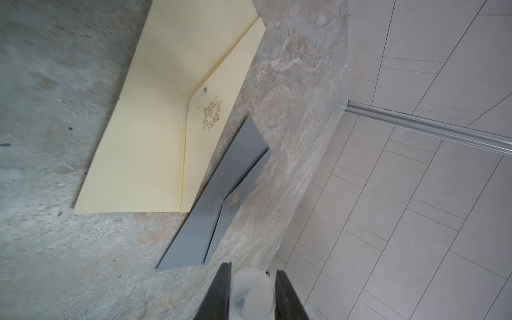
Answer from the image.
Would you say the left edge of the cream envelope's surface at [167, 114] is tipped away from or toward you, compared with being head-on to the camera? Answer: Toward.
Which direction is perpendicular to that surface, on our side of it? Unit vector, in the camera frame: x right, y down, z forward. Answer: x=0.78, y=0.38, z=-0.51
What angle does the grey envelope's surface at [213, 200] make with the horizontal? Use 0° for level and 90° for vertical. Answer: 0 degrees.
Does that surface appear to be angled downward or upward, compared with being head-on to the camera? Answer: Down.
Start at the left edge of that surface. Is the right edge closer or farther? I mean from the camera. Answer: Farther.
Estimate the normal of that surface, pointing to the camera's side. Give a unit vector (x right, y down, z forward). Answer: x=0.78, y=0.38, z=-0.49
